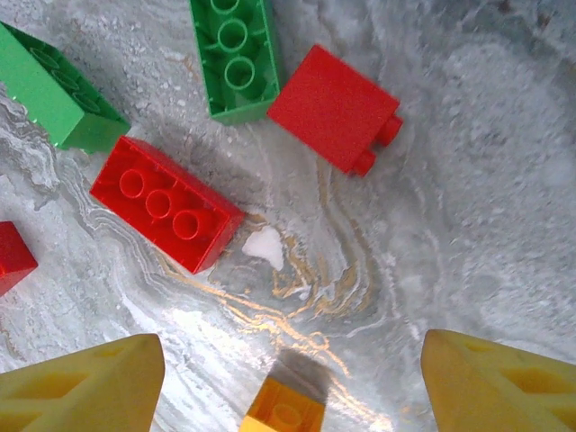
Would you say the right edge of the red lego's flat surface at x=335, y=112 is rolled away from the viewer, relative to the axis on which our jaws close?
no

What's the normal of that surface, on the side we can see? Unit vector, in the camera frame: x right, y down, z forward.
(-0.22, 0.06, -0.97)

